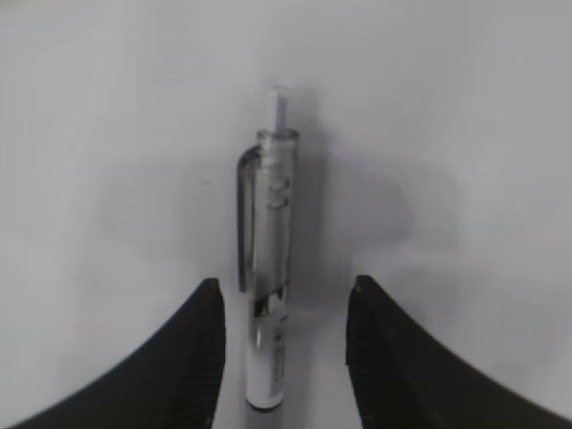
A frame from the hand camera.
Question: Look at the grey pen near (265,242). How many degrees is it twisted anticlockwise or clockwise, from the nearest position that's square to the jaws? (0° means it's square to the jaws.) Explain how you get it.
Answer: Ends: upper (271,87); lower (259,410)
Axis, lower to upper (right, down, forward): [0.05, -0.93, -0.37]
Fingers: [-0.02, -0.45, 0.89]
Result: 3° clockwise

